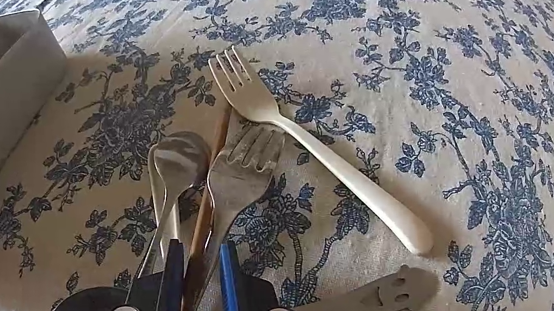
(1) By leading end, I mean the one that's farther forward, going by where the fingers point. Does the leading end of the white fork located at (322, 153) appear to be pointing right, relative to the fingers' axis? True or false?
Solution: False
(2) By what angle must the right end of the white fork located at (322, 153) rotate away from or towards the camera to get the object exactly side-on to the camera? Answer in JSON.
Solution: {"turn": "away", "degrees": 26}
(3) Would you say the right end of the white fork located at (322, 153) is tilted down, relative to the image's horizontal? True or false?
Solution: True
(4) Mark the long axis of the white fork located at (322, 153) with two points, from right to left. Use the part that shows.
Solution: (430, 250) and (206, 64)
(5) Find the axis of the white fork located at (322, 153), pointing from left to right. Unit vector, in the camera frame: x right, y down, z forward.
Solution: (0.67, 0.58, -0.46)
